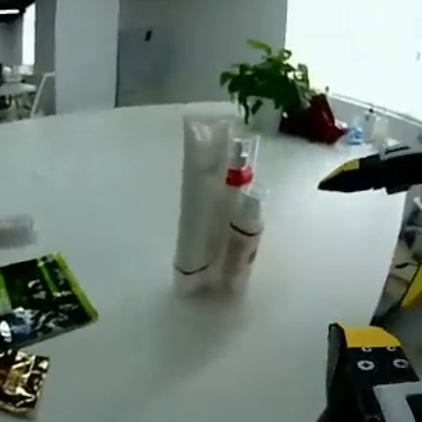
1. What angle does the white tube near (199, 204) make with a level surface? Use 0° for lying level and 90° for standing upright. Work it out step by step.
Ends: lower (185, 293); upper (209, 115)
Axis, upper to lower (right, down, forward): (-0.14, 0.89, 0.44)
Up: (0.14, -0.87, -0.47)
Result: 88 degrees
